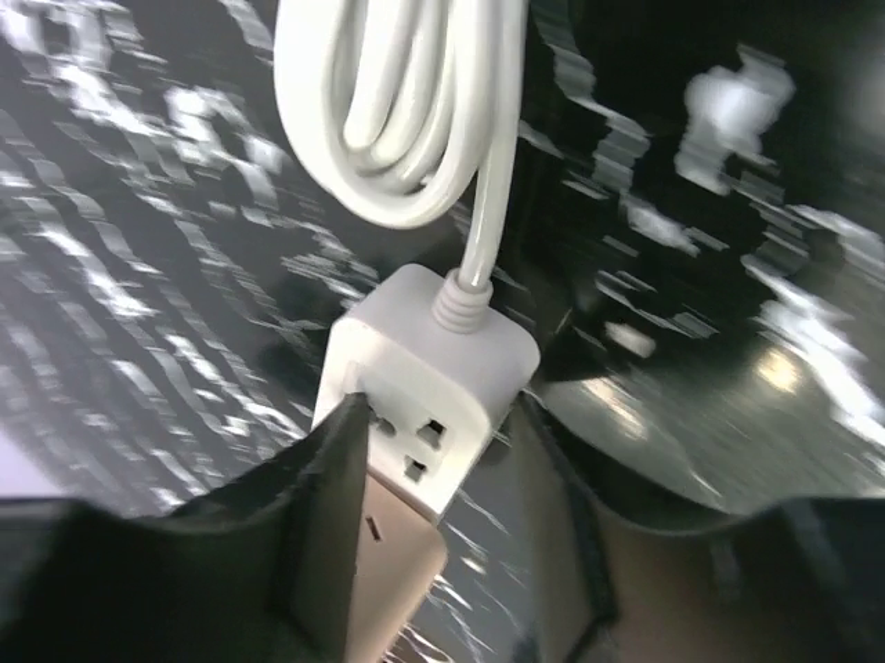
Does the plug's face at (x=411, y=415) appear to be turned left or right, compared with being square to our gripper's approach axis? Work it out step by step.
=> Normal (right, down, forward): [-0.50, 0.40, -0.77]
Fingers: [0.00, -0.76, 0.65]
Result: Left.
